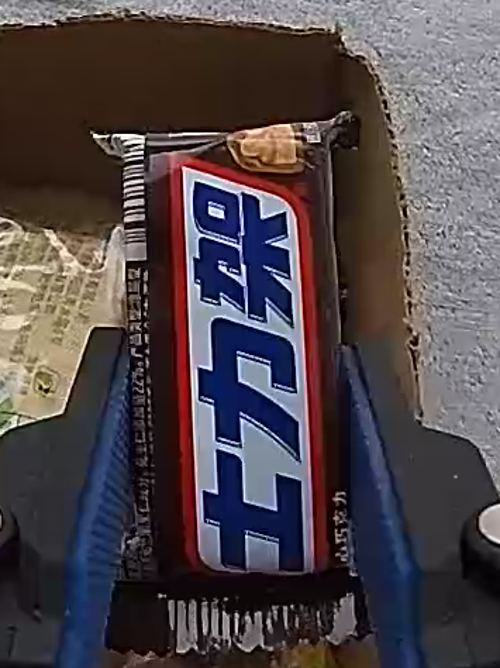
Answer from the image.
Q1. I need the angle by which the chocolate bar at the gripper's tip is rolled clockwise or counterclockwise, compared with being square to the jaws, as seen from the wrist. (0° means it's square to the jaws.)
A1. 3° counterclockwise

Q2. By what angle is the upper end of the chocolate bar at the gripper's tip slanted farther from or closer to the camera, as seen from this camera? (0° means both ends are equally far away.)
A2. 2° farther from the camera

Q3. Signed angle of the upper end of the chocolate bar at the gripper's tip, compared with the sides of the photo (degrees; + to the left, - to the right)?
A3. 2

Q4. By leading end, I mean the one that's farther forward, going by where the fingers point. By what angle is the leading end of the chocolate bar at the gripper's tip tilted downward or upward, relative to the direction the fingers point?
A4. 57° upward

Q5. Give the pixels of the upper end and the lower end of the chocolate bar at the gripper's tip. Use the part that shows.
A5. (x=222, y=120) and (x=244, y=649)

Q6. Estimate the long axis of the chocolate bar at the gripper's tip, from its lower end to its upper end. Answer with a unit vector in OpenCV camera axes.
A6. [-0.05, -0.99, 0.09]

